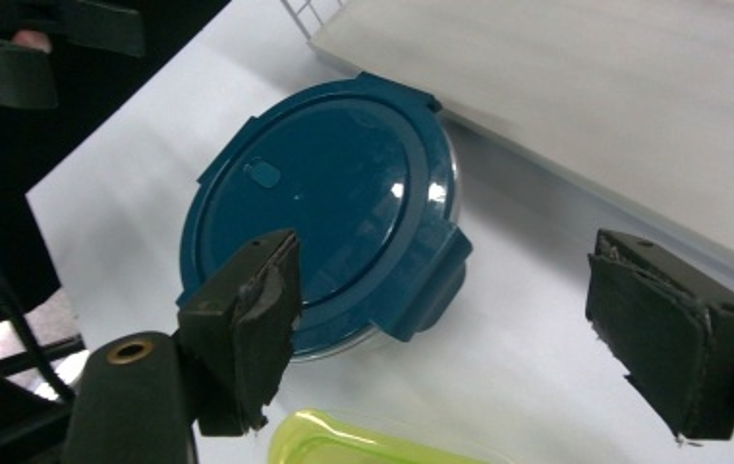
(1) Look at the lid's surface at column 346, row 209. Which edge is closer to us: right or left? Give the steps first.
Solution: Normal (right, down, forward): [-0.42, -0.41, -0.81]
Result: Right.
